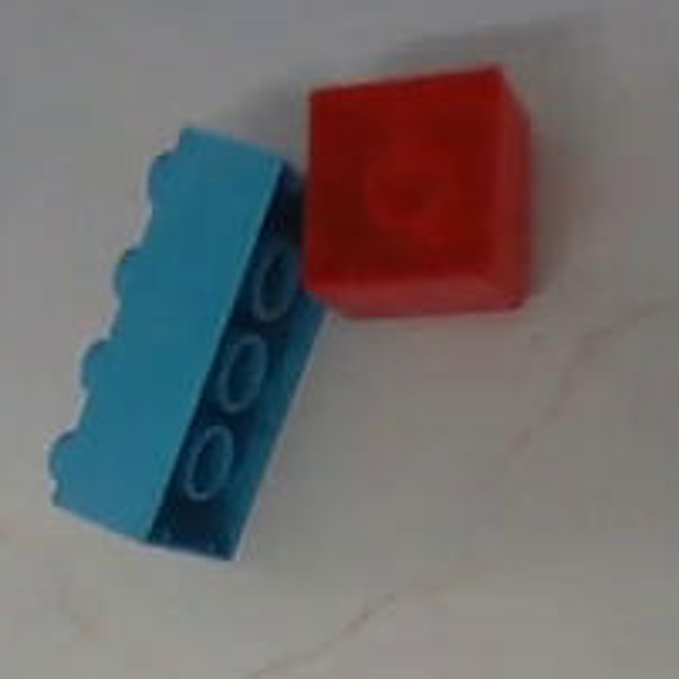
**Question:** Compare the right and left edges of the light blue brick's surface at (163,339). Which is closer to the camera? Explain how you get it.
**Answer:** Normal (right, down, forward): (-0.38, -0.26, -0.89)
Result: the right edge

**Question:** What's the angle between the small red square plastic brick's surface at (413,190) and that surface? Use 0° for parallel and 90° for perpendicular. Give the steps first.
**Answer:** Normal (right, down, forward): (-0.35, -0.15, -0.93)
Other normal: (-0.38, -0.26, -0.89)
Result: 7 deg

